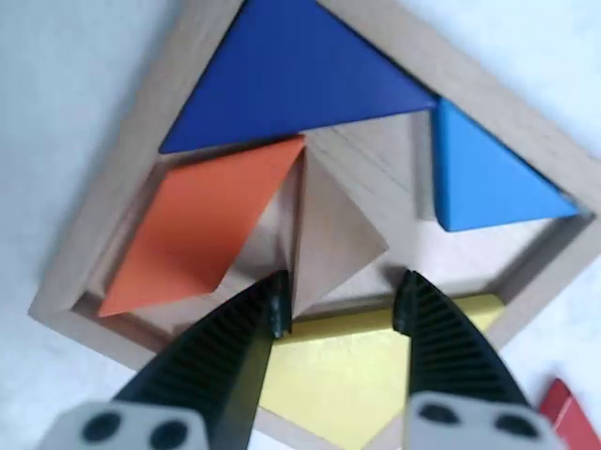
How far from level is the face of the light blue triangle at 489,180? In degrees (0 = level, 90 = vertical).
3°.
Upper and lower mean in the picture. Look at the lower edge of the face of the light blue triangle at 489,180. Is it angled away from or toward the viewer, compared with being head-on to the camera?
Away from the viewer.
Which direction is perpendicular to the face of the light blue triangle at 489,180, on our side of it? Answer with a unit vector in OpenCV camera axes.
(0.01, 0.28, -0.96)
